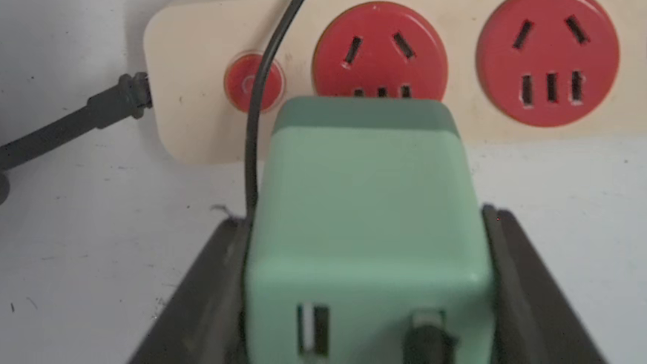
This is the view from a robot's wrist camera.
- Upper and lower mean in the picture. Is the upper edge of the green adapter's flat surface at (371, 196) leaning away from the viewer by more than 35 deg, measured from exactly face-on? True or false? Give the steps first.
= Normal (right, down, forward): (0.02, -0.70, -0.71)
Result: True.
